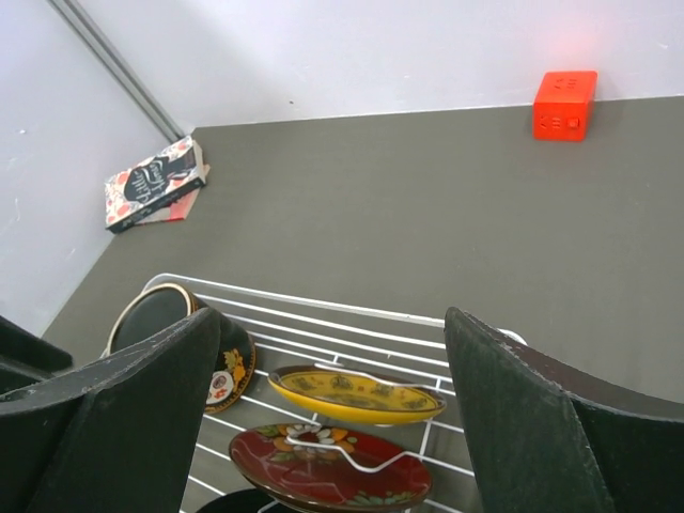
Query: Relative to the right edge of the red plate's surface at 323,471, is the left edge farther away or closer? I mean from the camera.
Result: closer
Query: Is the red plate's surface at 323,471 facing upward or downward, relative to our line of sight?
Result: upward
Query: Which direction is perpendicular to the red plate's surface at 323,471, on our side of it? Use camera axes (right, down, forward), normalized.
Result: (0.17, -0.98, 0.07)
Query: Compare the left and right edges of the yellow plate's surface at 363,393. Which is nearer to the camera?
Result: the left edge
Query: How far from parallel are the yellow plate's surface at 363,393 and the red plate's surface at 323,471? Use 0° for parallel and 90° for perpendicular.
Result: 9 degrees
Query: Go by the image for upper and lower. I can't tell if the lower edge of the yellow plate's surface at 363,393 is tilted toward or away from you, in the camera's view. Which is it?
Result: toward me
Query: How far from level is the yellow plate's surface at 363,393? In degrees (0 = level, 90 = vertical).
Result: 55 degrees
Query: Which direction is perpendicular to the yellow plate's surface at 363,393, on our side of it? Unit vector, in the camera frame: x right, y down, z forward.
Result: (0.10, -0.99, -0.06)
